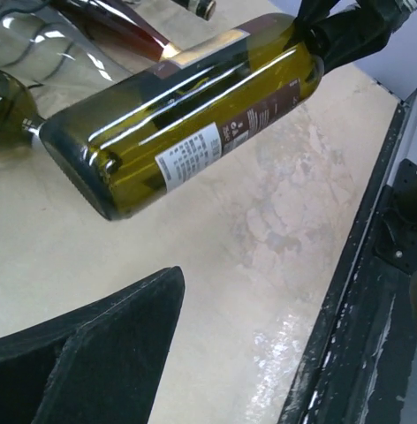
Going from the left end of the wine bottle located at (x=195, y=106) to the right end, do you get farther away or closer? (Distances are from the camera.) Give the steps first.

Ends: right (x=310, y=36); left (x=73, y=182)
Axis, left to right (right, down, forward): (0.75, -0.61, 0.27)
Result: Farther away.

